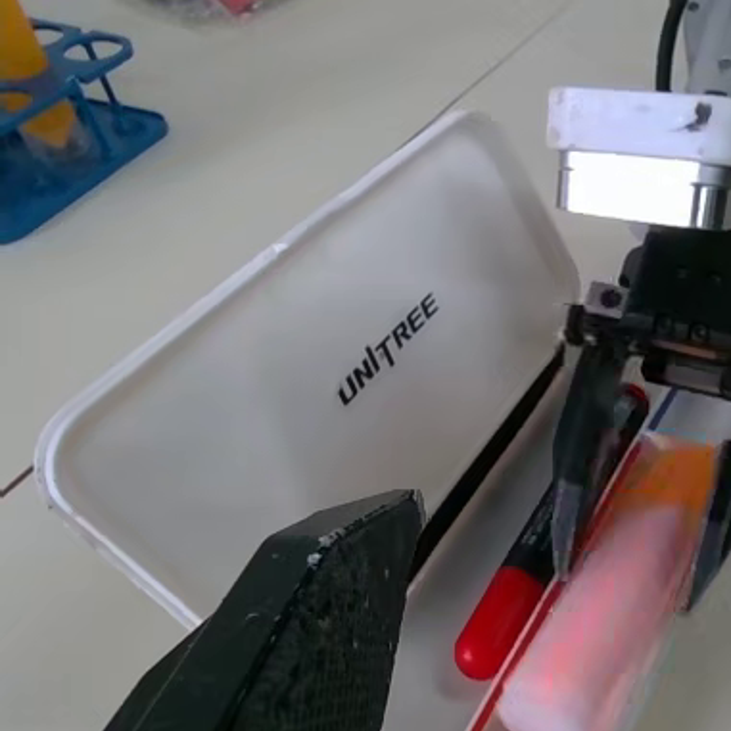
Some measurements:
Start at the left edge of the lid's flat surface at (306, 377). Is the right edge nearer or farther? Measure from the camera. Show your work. Normal (right, down, forward): (0.61, -0.10, -0.78)
Result: farther
